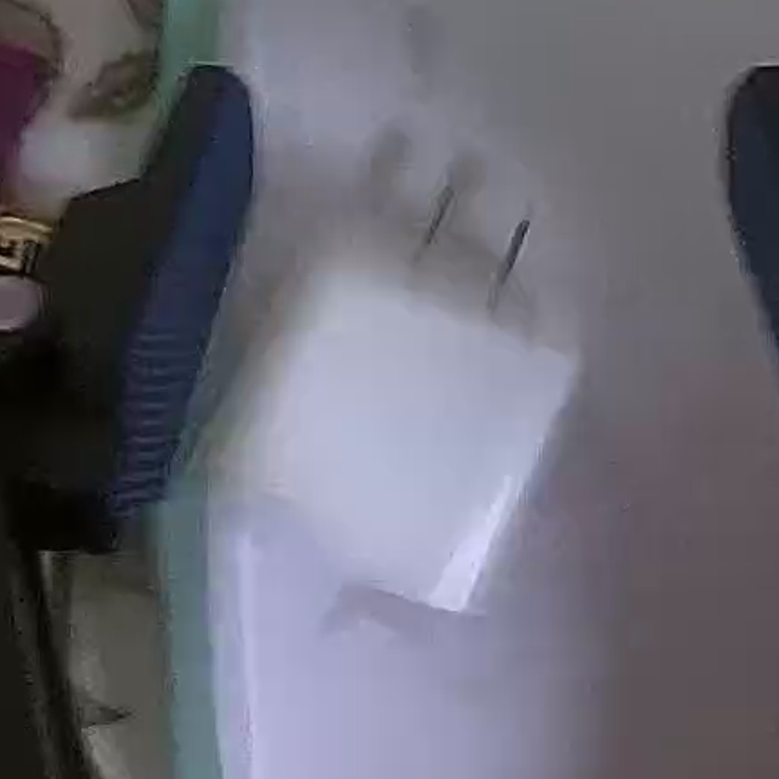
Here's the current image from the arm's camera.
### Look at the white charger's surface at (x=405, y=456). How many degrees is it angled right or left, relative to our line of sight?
0°

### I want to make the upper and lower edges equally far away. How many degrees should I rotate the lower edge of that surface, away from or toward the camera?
Turn it 8° toward the camera

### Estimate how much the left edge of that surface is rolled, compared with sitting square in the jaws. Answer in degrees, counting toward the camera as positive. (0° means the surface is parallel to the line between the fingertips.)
3

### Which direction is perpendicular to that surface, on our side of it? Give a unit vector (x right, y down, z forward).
x=-0.02, y=0.08, z=-1.00

